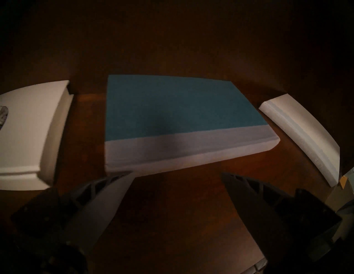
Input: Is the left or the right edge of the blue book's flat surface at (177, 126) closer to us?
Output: the left edge
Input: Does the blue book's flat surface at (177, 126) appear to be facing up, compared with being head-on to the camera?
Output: yes
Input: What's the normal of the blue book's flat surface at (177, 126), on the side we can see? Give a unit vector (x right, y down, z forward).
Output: [0.22, -0.60, -0.77]
